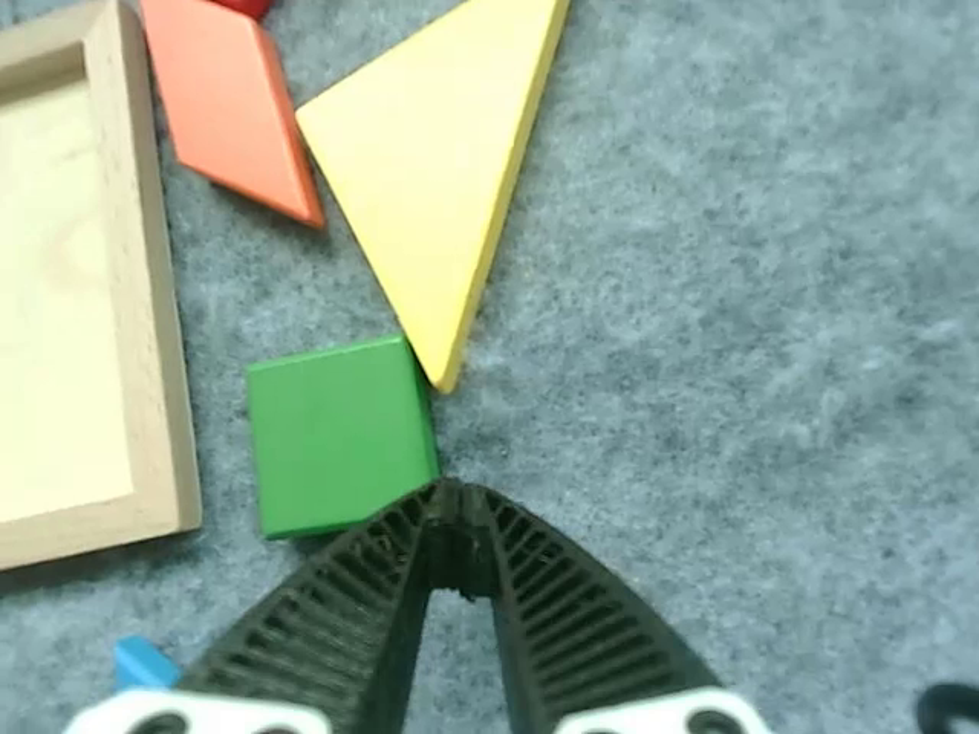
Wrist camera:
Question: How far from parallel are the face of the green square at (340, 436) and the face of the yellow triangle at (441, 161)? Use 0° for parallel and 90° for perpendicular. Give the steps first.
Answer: Normal (right, down, forward): x=-0.21, y=-0.16, z=-0.96
Other normal: x=-0.23, y=-0.15, z=-0.96
Result: 1 degree

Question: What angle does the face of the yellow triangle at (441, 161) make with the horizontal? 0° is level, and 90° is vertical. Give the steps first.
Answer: Normal (right, down, forward): x=-0.23, y=-0.15, z=-0.96
Up: x=-0.19, y=-0.13, z=-0.97
Result: 2 degrees

